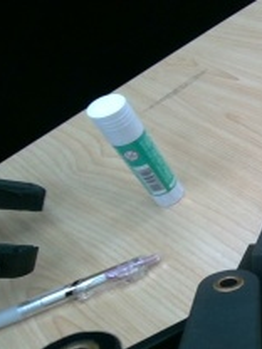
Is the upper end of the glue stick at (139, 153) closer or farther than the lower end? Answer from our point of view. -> Closer.
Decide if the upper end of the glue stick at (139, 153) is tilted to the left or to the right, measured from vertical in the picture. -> Left.
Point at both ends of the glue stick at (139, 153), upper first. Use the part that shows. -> (101, 98) and (174, 203)
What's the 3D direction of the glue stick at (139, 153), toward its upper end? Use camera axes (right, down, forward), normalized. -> [-0.45, -0.67, -0.58]
